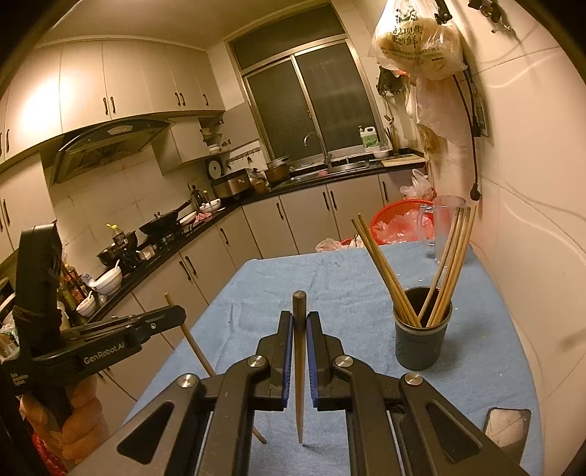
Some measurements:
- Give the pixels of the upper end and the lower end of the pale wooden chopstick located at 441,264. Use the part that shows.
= 458,206 and 418,321
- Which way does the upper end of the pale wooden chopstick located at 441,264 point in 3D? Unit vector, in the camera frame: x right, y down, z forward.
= [0.25, -0.96, -0.16]
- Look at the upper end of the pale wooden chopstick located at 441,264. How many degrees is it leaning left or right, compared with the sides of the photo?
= 19 deg right
